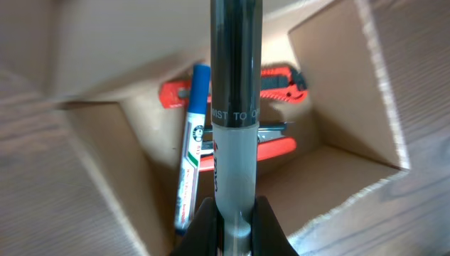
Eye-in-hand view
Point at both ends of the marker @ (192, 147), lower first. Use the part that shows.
(180, 235) and (203, 64)
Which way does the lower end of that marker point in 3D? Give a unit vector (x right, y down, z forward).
[-0.14, 0.99, 0.07]
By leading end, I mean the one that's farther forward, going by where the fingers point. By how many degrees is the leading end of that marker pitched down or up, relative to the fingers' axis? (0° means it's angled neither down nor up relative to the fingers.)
68 degrees up.
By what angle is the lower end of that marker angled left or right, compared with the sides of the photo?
7 degrees left.
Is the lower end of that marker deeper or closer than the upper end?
Deeper.
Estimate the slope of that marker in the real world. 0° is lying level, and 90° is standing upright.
2 degrees.
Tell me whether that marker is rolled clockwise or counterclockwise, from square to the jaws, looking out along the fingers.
Clockwise.
